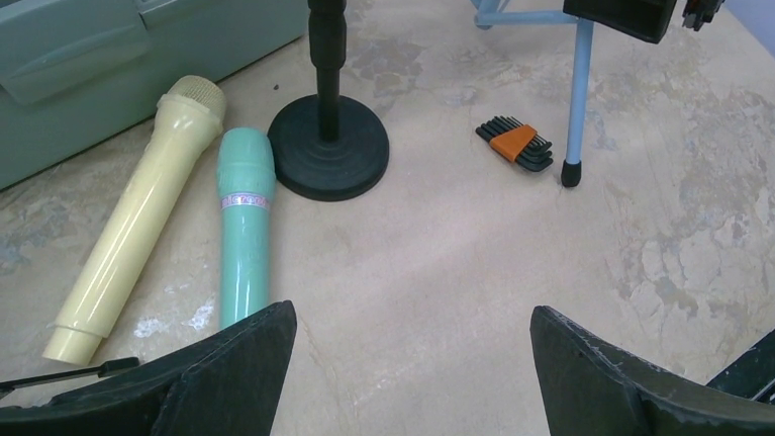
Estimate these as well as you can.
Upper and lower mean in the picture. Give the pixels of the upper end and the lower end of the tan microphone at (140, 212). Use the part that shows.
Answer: (207, 79) and (66, 362)
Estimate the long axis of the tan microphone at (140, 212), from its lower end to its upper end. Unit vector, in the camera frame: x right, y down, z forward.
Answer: x=0.24, y=-0.89, z=0.38
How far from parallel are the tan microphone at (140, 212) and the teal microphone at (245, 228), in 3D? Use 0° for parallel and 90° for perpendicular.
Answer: 19°
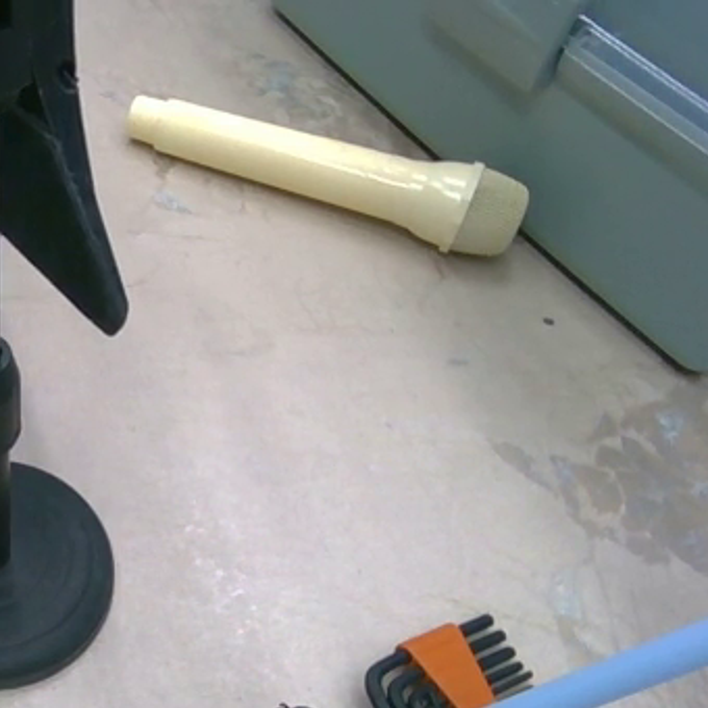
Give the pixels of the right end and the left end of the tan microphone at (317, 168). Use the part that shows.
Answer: (519, 225) and (128, 115)
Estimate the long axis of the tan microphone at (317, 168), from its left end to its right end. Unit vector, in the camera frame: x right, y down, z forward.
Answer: x=0.93, y=0.35, z=-0.04
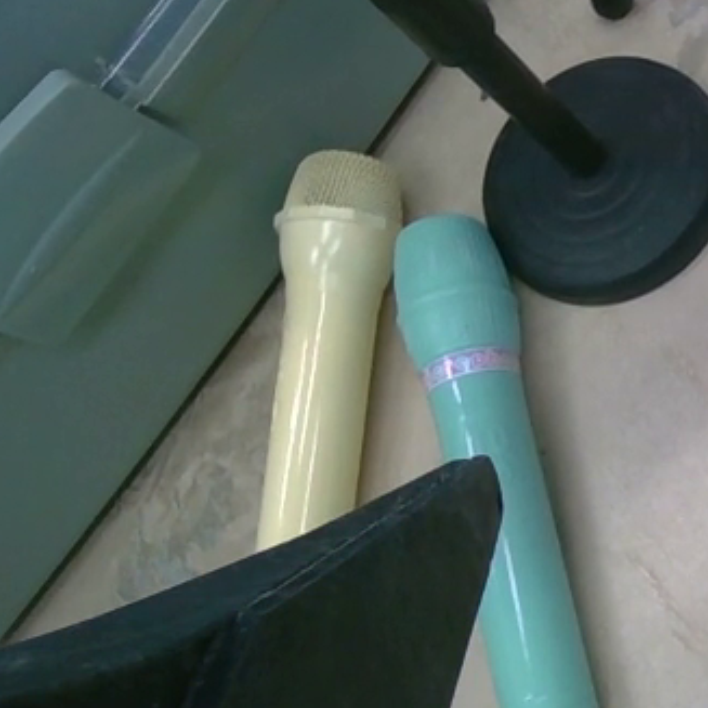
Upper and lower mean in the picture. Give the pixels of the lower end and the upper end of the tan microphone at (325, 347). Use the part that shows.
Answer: (308, 549) and (344, 150)
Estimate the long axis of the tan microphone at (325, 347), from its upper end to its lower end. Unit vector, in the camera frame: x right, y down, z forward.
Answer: x=-0.07, y=0.99, z=-0.13
